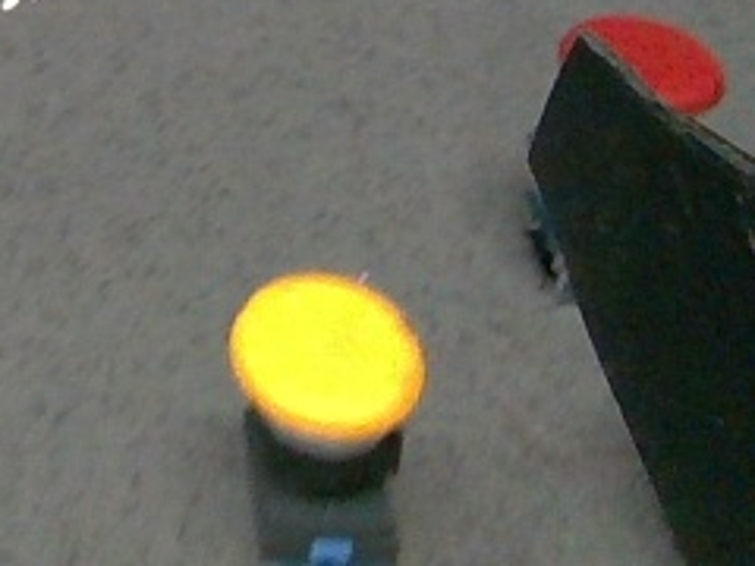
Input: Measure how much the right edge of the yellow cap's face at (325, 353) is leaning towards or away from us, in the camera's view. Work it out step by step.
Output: Normal (right, down, forward): [0.11, -0.59, -0.80]
Result: 6 deg away from us
